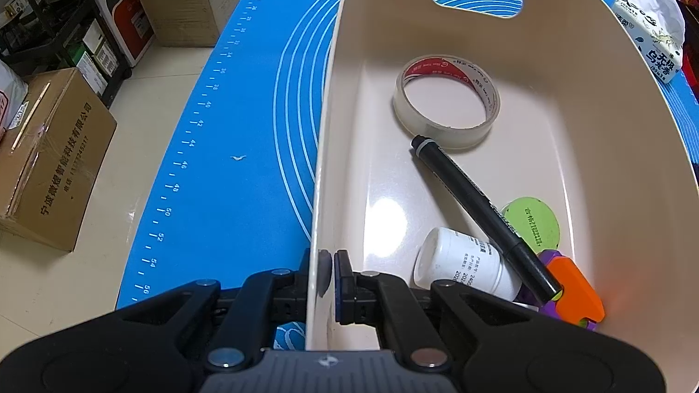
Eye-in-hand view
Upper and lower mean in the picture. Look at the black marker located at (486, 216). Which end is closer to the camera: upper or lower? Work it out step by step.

Ends: upper (415, 136); lower (552, 298)
Axis, lower to upper (right, down, forward): x=-0.44, y=-0.69, z=0.58
Result: Lower

